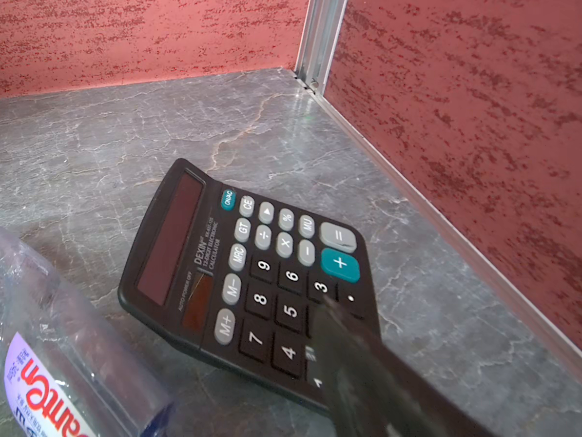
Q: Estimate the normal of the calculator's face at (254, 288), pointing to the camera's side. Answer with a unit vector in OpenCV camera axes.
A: [0.32, -0.63, -0.71]
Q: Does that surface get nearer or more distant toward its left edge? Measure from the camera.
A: Nearer.
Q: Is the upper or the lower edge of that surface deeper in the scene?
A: Upper.
